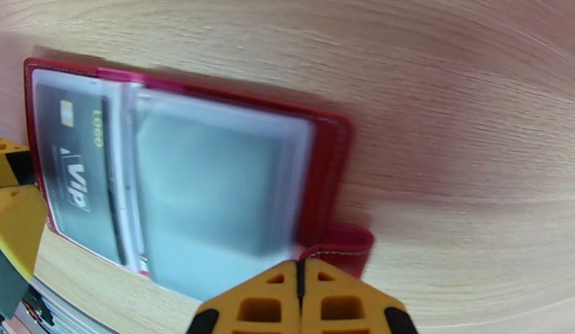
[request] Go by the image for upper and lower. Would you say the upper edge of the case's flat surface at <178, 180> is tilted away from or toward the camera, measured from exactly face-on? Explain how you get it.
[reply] Normal (right, down, forward): x=-0.12, y=0.38, z=-0.92
Result: Toward.
